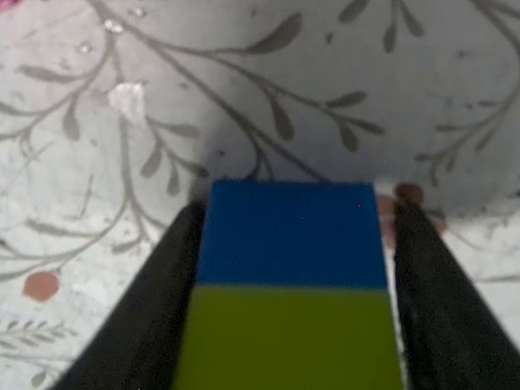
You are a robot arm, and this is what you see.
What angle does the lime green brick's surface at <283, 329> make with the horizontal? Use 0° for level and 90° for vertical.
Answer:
82 degrees.
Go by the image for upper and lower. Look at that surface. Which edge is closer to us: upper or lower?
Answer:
The lower edge.
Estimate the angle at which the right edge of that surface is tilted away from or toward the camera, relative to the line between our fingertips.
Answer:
Away from the camera by 1 degree.
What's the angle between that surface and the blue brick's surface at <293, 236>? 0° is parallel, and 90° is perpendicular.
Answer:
3 degrees.
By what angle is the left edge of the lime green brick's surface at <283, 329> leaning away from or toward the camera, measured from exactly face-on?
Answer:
0 degrees.
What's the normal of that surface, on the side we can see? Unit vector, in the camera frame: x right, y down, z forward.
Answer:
(-0.04, -0.54, -0.84)
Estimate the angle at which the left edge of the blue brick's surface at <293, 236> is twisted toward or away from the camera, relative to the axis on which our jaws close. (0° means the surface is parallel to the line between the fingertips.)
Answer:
Toward the camera by 2 degrees.
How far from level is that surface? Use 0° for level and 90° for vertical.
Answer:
85 degrees.
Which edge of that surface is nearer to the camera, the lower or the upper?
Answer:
The lower edge.
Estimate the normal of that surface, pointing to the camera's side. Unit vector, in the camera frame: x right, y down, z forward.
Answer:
(-0.02, -0.57, -0.82)
